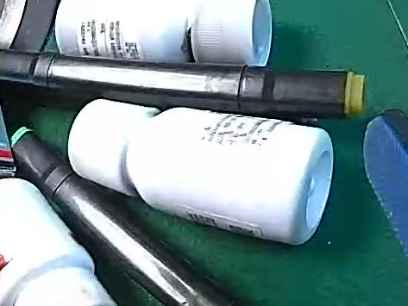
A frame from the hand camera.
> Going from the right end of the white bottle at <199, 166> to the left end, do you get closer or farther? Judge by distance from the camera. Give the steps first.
Ends: left <71, 127>; right <327, 198>
Axis, right to left (right, down, forward): [-0.85, -0.23, 0.48]
Result: Farther.
